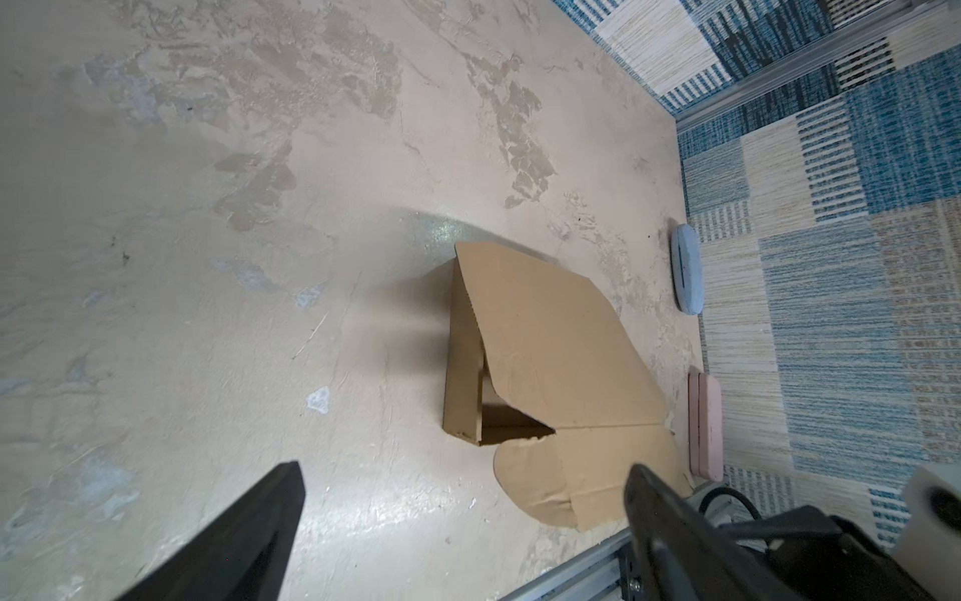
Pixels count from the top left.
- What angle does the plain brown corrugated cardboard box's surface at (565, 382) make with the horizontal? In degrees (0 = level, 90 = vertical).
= 27°
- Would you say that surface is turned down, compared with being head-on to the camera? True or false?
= false
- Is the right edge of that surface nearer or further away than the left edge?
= further away
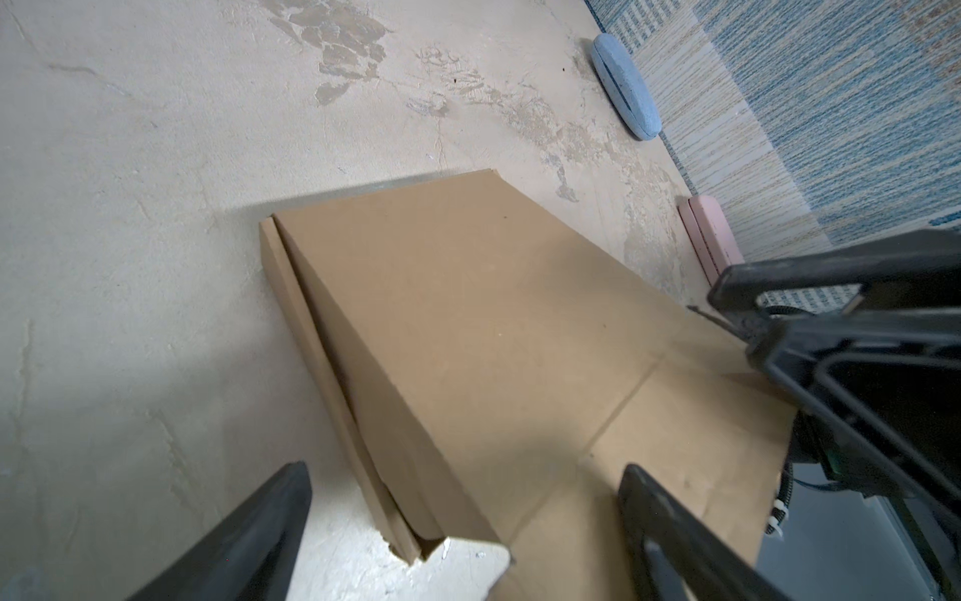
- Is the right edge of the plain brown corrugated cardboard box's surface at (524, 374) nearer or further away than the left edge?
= further away
